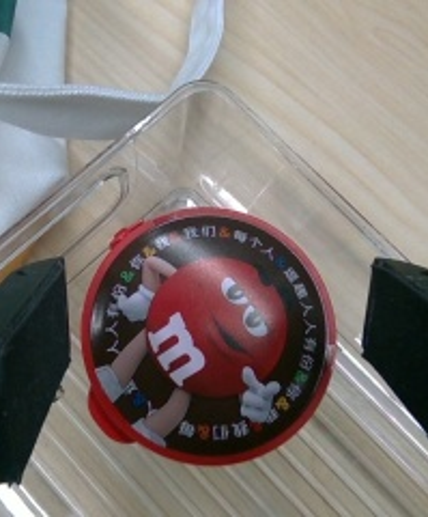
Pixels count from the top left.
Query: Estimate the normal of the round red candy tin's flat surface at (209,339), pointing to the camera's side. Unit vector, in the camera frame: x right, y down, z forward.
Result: [0.09, -0.21, -0.97]
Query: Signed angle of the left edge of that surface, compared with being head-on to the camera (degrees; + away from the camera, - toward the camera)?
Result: -4
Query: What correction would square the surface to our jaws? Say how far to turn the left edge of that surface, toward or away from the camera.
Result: 0°
